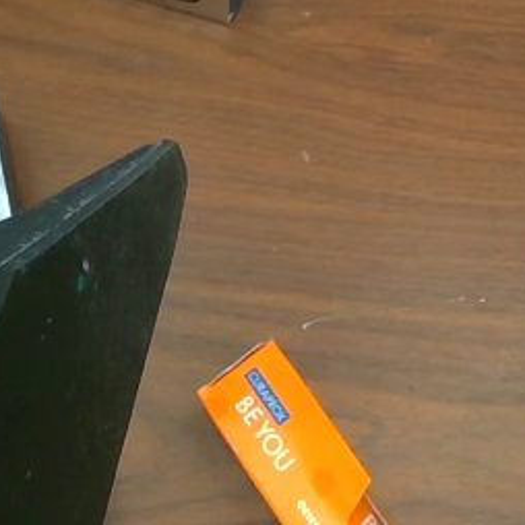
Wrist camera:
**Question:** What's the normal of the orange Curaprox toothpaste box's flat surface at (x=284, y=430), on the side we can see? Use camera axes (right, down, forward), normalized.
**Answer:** x=0.04, y=-0.29, z=-0.96

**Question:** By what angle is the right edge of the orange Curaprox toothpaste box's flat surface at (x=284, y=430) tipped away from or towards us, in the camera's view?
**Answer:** 4 deg away from us

